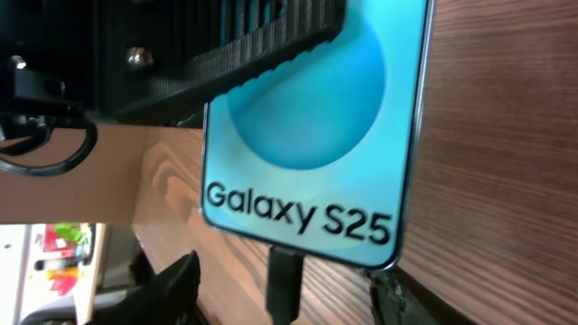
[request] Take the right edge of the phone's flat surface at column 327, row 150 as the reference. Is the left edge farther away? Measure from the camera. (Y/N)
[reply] Y
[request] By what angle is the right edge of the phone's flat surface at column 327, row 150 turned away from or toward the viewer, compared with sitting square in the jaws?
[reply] 25° toward
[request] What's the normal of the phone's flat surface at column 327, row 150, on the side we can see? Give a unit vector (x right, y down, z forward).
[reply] [-0.42, 0.03, -0.91]
